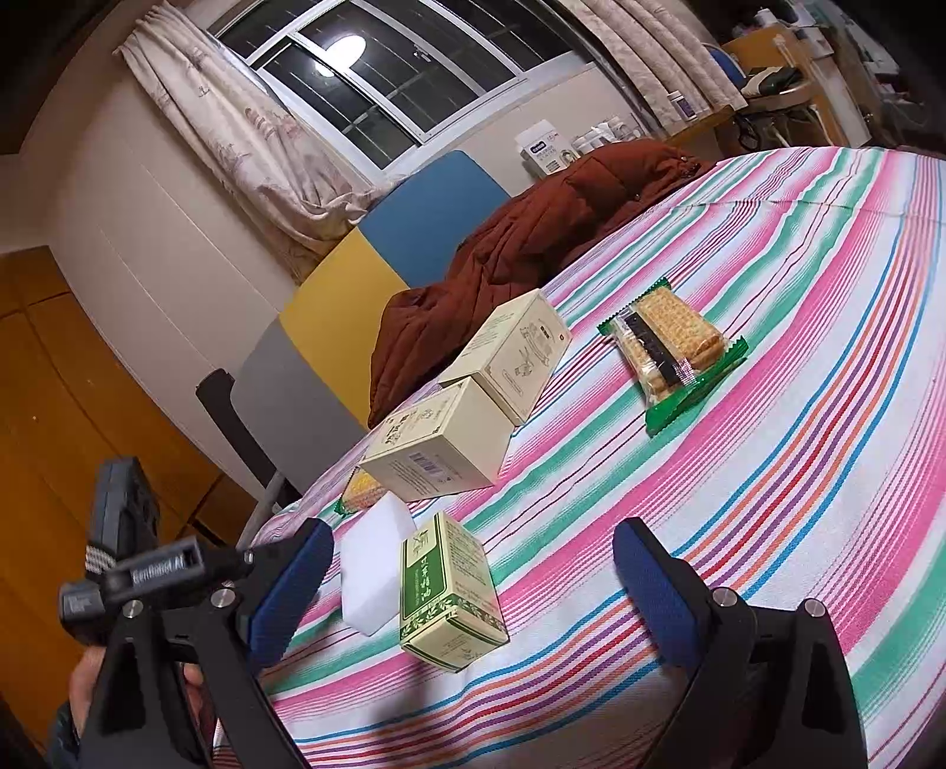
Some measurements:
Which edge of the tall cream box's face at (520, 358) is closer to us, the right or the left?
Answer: Left
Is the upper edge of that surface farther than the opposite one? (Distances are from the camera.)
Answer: Yes
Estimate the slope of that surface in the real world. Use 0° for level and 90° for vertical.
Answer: 88 deg
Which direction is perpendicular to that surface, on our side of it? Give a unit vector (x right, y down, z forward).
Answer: [0.59, -0.15, -0.79]
